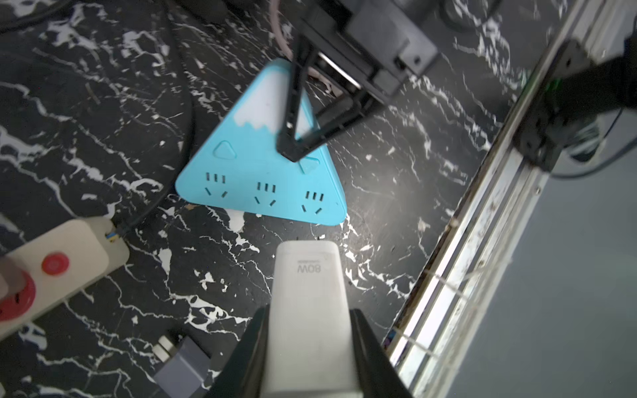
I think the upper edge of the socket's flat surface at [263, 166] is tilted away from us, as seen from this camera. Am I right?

No.

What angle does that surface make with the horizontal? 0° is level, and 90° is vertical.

38 deg.

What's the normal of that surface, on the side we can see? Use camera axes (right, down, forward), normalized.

x=0.02, y=0.56, z=-0.82

